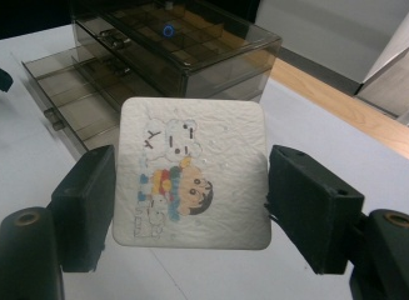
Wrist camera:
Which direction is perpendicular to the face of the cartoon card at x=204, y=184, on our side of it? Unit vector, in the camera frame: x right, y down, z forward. x=0.17, y=-0.25, z=-0.95
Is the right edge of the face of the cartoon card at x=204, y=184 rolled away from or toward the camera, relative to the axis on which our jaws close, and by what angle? Away by 2 degrees
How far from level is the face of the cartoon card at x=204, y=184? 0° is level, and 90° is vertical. 27 degrees
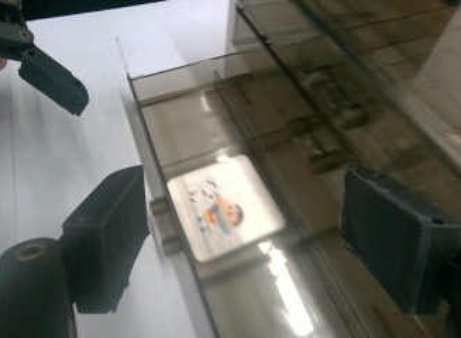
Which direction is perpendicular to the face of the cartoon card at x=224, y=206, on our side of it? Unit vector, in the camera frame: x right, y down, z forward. x=0.09, y=-0.53, z=-0.84
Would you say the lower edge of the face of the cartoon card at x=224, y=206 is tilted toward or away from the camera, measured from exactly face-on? Toward
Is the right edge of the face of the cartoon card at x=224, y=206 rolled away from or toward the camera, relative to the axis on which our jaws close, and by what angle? Away by 3 degrees
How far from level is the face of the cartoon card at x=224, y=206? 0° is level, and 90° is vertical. 1 degree
